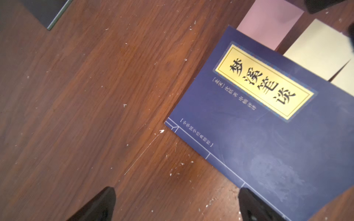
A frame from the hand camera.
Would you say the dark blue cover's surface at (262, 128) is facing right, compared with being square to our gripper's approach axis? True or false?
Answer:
False.
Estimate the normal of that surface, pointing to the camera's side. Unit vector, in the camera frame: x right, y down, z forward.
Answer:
[-0.23, -0.05, -0.97]
